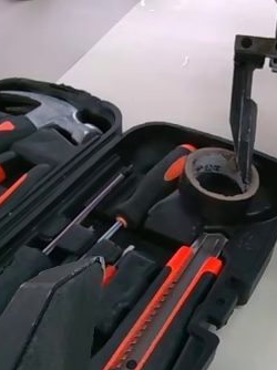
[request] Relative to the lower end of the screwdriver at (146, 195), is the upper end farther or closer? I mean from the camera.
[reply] farther
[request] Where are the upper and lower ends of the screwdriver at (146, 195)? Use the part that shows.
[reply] (191, 145) and (100, 246)
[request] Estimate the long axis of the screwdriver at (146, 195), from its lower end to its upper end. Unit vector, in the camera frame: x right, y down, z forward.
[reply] [0.57, -0.61, 0.55]
